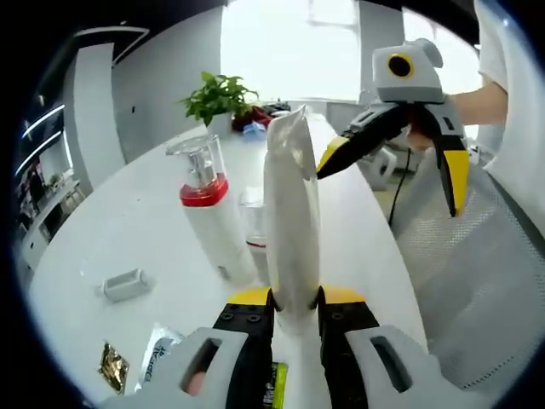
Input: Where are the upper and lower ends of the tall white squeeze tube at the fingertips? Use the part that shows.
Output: (x=286, y=106) and (x=297, y=333)
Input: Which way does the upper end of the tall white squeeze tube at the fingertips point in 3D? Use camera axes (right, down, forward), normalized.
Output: [-0.08, -0.96, -0.27]
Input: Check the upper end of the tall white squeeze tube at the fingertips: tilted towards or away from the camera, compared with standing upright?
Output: away
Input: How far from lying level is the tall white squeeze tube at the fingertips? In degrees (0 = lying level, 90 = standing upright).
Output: 71 degrees
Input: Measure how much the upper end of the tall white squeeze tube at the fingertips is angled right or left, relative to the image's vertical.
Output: left by 3 degrees
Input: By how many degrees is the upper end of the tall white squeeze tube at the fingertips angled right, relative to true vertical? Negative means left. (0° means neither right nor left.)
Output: -2
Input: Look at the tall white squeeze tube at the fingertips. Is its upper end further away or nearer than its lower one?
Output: nearer
